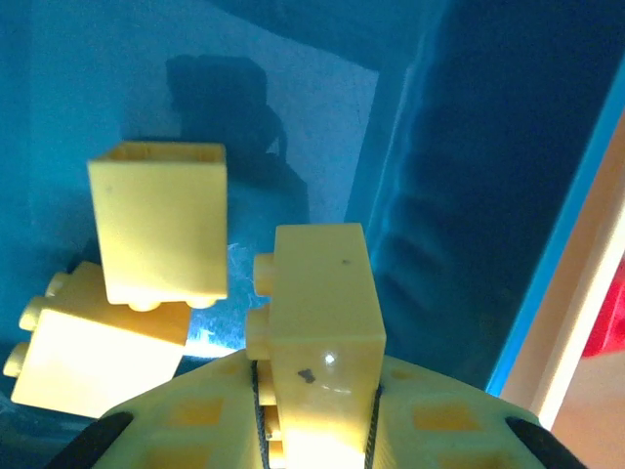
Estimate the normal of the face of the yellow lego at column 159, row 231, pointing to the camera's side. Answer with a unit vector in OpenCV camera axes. (0.18, 0.36, -0.92)
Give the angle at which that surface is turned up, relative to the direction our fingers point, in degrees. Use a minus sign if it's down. 6
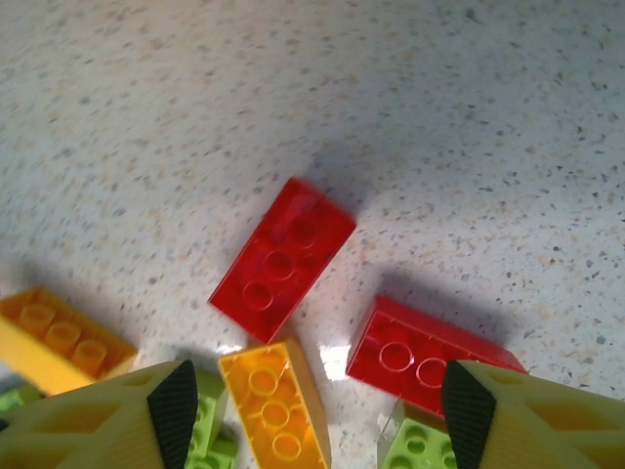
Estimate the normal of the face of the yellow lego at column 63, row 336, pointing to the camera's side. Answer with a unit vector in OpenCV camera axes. (0.51, -0.83, -0.23)
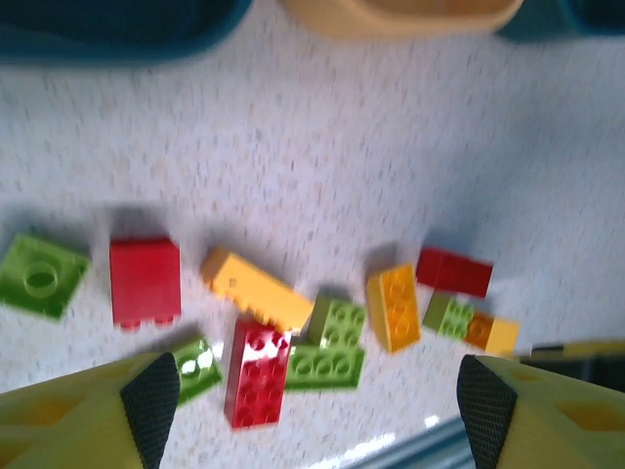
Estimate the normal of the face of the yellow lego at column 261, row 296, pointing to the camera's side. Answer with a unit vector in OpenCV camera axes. (0.47, 0.14, -0.87)
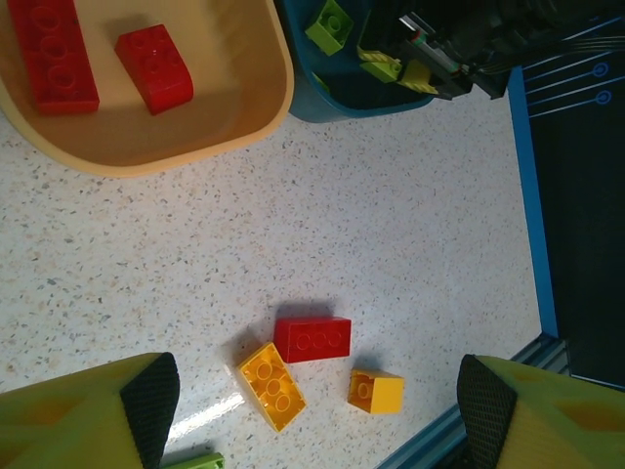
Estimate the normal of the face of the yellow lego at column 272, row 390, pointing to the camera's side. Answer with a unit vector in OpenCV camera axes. (0.55, -0.06, -0.83)
